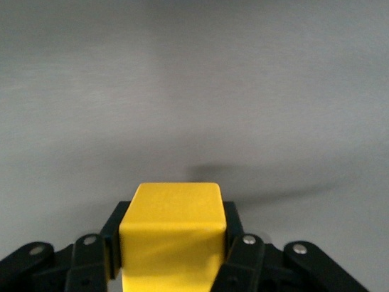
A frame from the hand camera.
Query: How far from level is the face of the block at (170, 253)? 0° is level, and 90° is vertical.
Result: 4 degrees
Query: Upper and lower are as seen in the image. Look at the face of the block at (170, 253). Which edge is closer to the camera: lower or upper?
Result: Upper
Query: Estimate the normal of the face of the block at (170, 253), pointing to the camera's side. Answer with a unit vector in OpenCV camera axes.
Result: (0.00, 0.28, -0.96)
